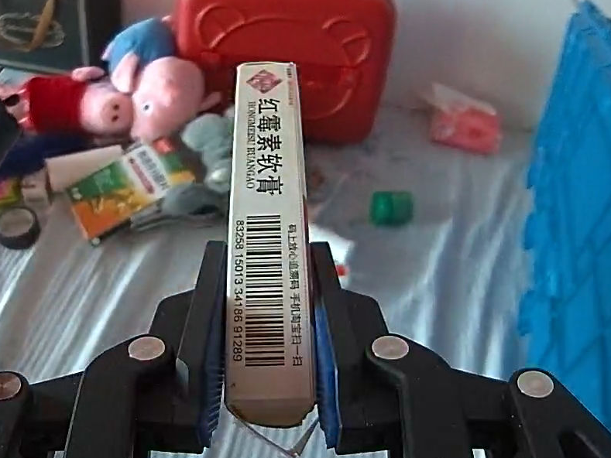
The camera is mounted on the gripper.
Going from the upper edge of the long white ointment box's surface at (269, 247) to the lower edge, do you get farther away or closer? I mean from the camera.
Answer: Closer.
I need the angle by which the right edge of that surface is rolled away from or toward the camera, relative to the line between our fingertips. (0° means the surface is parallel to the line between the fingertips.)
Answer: 3 degrees toward the camera.
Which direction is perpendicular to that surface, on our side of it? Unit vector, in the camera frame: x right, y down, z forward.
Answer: (0.01, -0.51, -0.86)
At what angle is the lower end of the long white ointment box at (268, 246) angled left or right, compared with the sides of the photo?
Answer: 0 degrees.
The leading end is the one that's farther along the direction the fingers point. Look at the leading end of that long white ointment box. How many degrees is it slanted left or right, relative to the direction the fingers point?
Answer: 0 degrees.
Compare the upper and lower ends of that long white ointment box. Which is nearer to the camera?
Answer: The lower end.
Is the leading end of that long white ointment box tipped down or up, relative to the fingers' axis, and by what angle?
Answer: 32 degrees up.
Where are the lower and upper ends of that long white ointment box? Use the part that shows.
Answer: (269, 428) and (266, 62)
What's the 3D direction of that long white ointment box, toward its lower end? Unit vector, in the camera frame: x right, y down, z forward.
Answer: (0.05, 0.86, -0.51)
